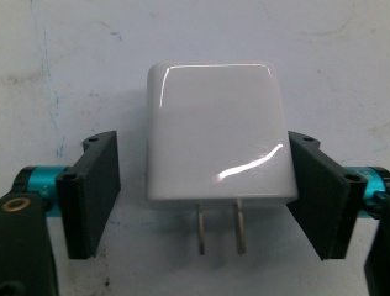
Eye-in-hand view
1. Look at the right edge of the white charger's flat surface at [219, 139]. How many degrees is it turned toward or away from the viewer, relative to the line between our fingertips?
0 deg.
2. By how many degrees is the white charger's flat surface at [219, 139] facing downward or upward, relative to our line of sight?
Up by 21 deg.
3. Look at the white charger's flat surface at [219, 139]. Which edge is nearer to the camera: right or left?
Left.
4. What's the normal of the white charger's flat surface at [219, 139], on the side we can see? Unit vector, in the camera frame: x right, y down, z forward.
x=0.07, y=-0.32, z=-0.94
